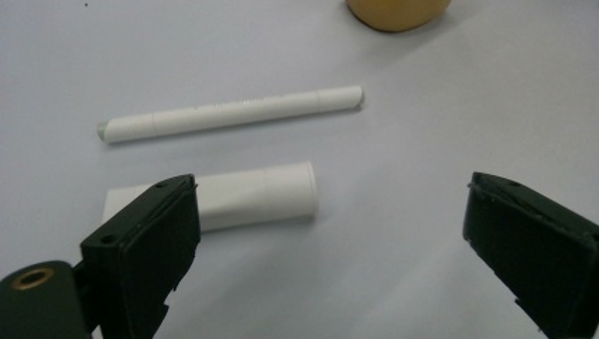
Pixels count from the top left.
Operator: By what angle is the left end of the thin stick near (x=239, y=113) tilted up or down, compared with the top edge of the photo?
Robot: 8 degrees down
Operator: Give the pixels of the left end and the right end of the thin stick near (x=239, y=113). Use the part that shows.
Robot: (x=97, y=133) and (x=364, y=95)
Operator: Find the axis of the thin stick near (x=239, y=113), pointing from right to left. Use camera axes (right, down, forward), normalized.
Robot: [-0.98, 0.17, -0.13]
